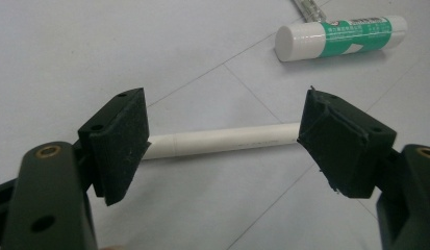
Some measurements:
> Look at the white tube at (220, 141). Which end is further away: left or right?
The right end
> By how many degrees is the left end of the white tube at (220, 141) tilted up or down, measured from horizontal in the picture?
Down by 6°
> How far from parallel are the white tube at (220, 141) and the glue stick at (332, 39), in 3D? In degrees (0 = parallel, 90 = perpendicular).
4°
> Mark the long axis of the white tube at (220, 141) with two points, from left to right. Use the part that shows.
(142, 148) and (300, 133)
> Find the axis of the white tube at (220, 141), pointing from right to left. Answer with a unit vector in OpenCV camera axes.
(-0.98, 0.08, -0.18)
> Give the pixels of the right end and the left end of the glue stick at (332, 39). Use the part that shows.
(406, 30) and (275, 45)
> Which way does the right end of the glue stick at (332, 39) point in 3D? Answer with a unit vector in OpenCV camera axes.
(0.97, -0.16, 0.17)
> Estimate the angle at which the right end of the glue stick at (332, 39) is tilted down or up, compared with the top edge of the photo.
Up by 6°
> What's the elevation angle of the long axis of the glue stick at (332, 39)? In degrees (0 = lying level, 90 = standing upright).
2°
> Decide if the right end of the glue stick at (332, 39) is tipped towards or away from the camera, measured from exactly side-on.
Away from the camera
